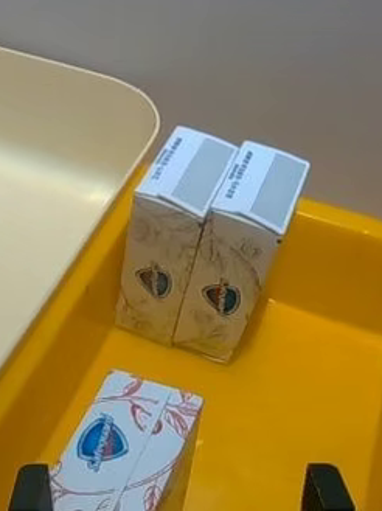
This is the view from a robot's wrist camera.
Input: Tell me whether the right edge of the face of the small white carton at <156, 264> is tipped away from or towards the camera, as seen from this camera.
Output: Towards the camera.
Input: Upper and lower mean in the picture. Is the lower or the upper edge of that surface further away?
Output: The lower edge.
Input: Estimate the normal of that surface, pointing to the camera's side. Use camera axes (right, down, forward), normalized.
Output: (-0.31, 0.61, -0.73)
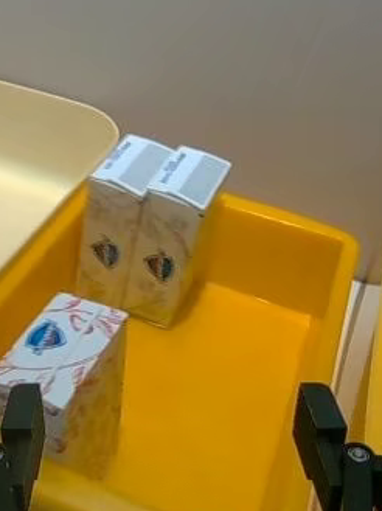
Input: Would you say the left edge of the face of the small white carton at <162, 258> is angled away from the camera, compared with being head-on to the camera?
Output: Yep.
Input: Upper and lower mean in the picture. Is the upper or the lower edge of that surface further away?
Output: The lower edge.
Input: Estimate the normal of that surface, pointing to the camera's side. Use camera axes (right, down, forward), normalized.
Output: (-0.29, 0.55, -0.78)
